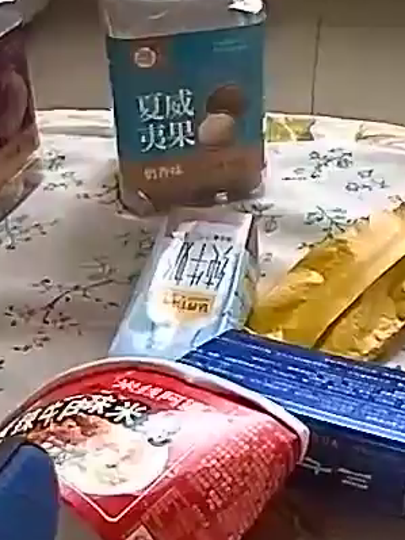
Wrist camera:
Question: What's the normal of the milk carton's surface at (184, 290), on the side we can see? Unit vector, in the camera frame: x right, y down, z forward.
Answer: [-0.03, -0.75, -0.66]

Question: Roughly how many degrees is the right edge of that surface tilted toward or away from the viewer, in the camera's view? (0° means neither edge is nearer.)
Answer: 4° toward

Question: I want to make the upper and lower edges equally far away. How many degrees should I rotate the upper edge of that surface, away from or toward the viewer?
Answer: turn it 47° toward the viewer

